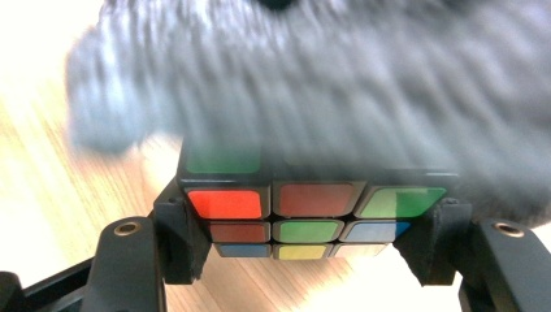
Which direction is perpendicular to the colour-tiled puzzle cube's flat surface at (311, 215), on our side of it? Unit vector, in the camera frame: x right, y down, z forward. (0.01, 0.77, -0.64)
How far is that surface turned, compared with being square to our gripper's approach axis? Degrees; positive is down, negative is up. 32
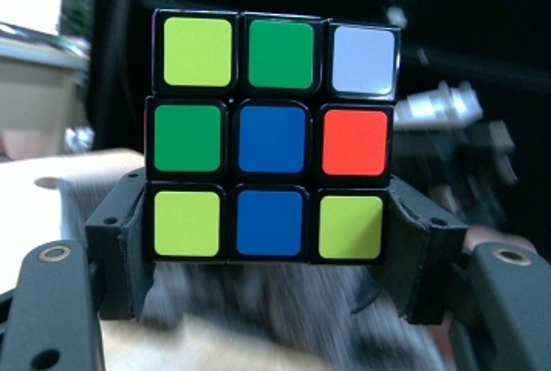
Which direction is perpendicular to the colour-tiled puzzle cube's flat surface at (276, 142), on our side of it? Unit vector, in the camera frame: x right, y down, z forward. (0.17, 0.10, -0.98)
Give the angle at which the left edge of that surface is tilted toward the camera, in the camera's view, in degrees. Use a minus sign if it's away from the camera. 10
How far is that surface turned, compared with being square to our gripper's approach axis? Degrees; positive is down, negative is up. -12
